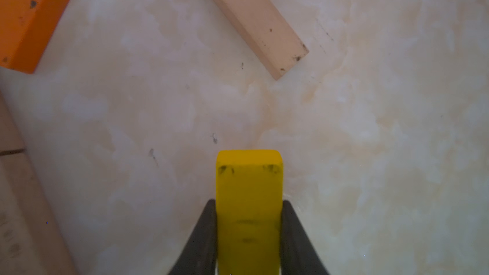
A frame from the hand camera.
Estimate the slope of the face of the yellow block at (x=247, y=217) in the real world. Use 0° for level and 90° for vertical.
7°

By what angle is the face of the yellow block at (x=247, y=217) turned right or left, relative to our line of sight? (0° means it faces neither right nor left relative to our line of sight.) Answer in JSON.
{"direction": "right", "degrees": 2}

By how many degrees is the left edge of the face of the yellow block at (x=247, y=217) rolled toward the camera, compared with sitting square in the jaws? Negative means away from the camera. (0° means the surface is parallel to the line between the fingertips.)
2

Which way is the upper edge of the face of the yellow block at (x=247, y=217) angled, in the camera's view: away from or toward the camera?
toward

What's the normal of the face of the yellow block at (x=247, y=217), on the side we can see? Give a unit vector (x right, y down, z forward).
(0.01, 0.17, -0.99)

